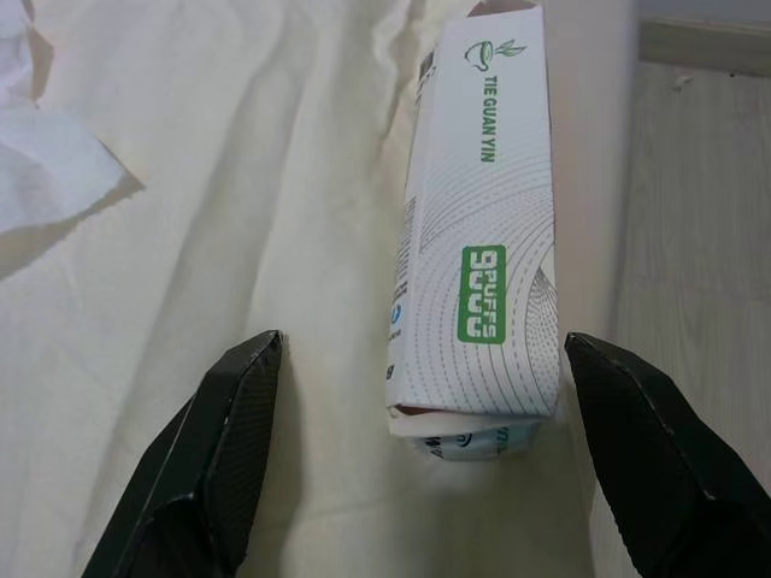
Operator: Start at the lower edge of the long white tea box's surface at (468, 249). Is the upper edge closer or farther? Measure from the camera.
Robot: Farther
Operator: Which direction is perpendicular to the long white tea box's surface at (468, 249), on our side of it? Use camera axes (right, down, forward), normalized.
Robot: [-0.17, -0.53, -0.83]
